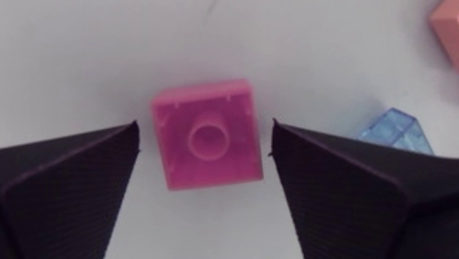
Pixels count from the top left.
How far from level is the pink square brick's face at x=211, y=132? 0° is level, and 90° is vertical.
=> 2 deg
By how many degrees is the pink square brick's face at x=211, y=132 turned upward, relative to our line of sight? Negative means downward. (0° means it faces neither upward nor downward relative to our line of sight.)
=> -20
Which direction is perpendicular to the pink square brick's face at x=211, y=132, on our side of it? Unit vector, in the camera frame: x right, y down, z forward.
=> [0.01, 0.33, -0.94]
